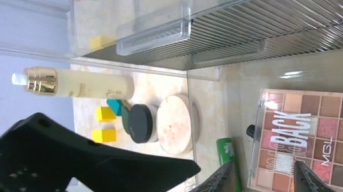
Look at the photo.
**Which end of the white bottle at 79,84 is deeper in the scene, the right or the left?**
Right.

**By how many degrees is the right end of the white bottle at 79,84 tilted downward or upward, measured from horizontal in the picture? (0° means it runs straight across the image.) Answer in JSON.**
{"direction": "down", "degrees": 5}

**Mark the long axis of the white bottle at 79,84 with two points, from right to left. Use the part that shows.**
133,89 and 12,78

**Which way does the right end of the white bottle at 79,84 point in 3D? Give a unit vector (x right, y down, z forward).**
x=0.87, y=0.06, z=0.49

